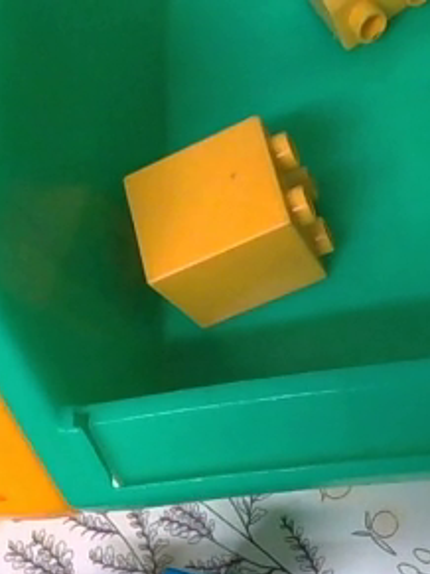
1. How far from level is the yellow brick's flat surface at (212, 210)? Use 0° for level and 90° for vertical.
3 degrees
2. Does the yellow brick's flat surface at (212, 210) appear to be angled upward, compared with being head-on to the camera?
Yes
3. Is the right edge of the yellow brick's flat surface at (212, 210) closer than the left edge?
Yes
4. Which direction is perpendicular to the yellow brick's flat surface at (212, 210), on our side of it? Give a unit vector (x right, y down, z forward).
(-0.40, -0.38, -0.84)
